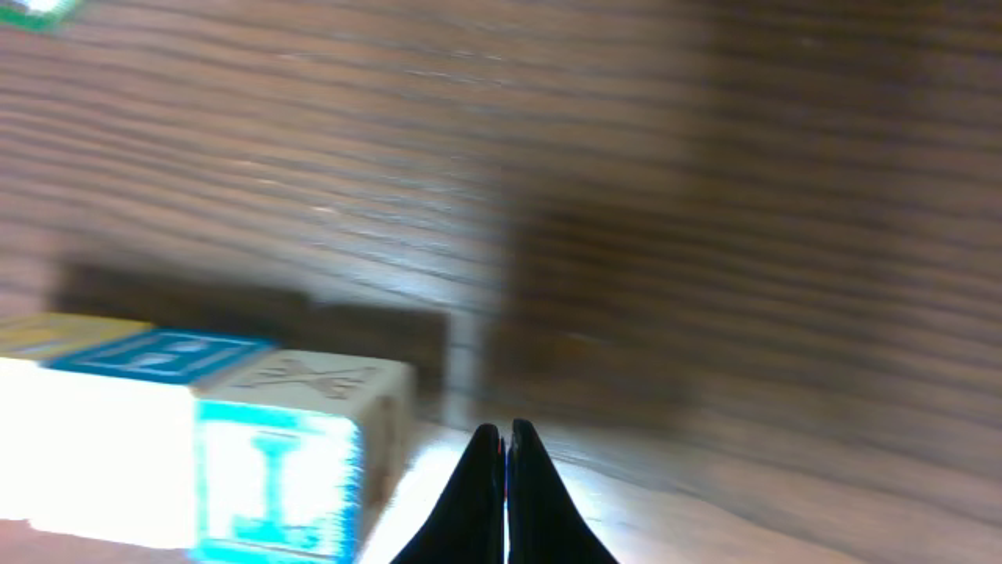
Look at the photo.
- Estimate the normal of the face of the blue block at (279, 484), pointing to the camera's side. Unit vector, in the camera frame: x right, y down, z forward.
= [-0.09, 0.12, -0.99]
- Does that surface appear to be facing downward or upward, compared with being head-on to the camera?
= Down.
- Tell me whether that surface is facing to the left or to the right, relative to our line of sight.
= Left.
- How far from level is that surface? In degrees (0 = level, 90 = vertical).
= 2 degrees.
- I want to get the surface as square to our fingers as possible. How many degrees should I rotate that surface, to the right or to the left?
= Turn it 6 degrees right.
